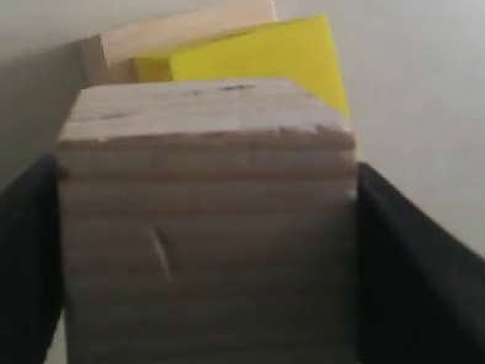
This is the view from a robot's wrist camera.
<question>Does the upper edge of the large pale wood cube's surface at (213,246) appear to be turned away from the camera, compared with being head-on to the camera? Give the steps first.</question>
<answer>Normal (right, down, forward): (0.17, 0.32, -0.93)
Result: no</answer>
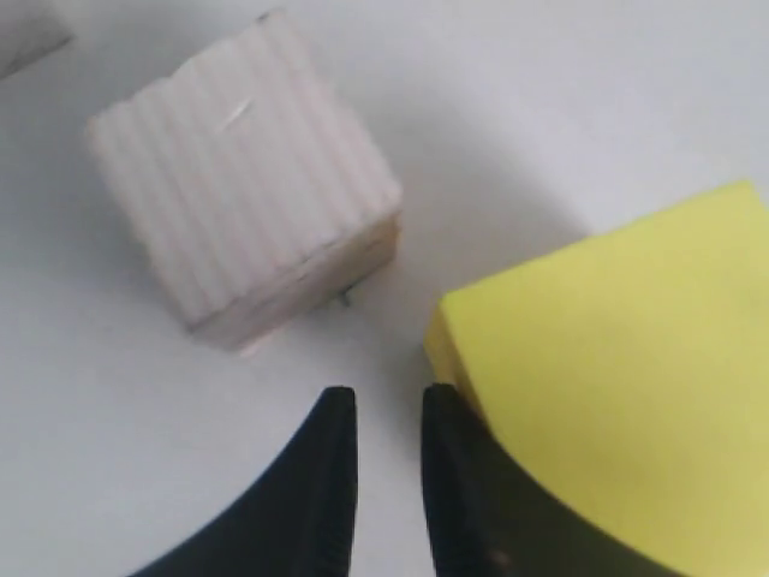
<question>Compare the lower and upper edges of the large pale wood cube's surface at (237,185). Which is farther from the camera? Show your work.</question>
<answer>Normal (right, down, forward): (-0.02, -0.15, -0.99)
Result: the upper edge</answer>
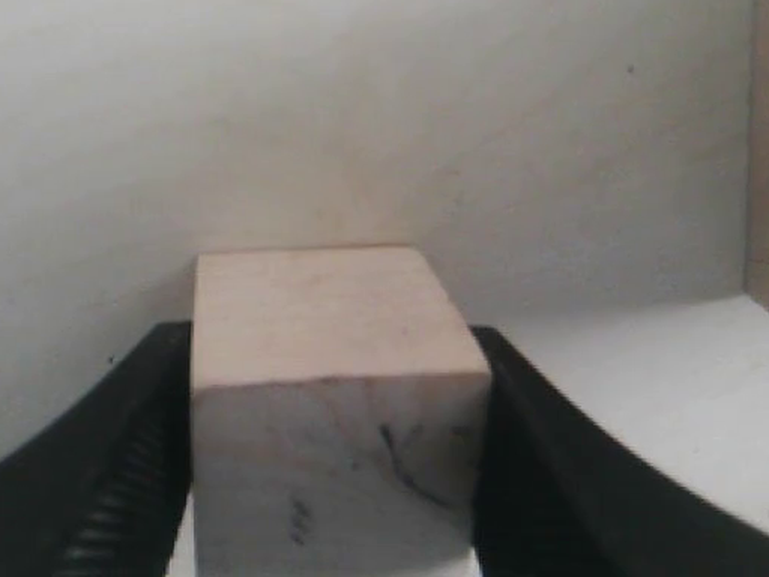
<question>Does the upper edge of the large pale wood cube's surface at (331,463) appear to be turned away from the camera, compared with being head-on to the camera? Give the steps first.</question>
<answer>Normal (right, down, forward): (0.21, 0.45, -0.87)
Result: no</answer>
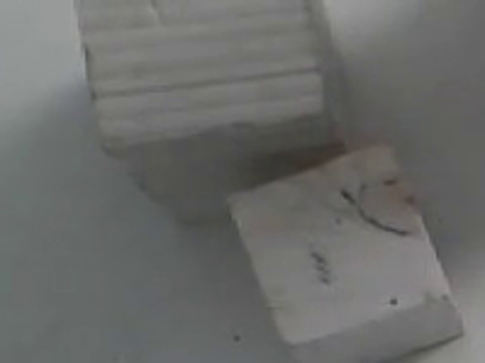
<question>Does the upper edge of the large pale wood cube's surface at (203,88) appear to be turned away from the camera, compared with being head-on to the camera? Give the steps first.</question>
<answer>Normal (right, down, forward): (-0.24, -0.34, -0.91)
Result: yes</answer>
